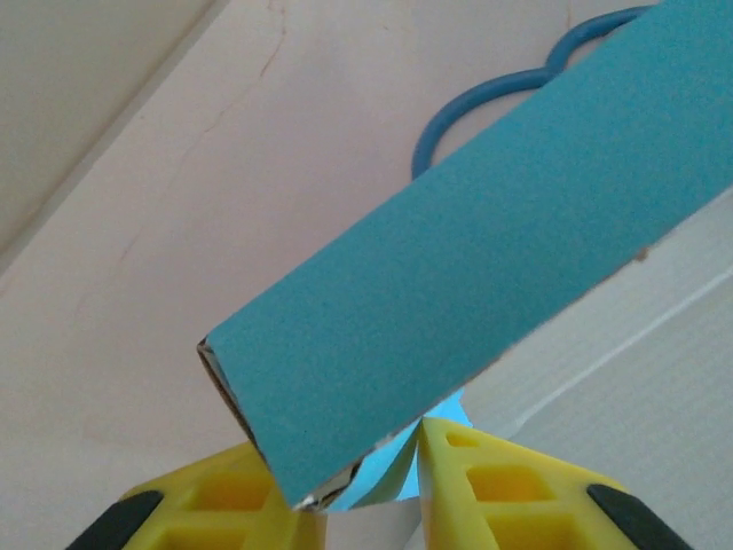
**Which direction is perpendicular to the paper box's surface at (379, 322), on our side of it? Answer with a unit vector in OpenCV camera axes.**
(-0.24, -0.32, -0.92)

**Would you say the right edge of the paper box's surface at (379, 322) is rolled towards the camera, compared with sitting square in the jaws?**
Yep

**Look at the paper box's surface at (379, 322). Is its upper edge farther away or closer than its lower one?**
Farther away

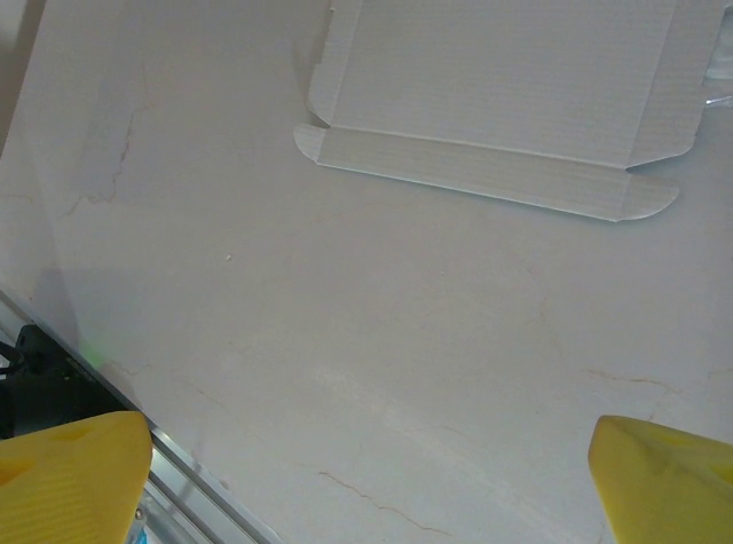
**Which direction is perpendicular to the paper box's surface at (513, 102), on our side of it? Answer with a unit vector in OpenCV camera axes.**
(-0.43, -0.05, -0.90)

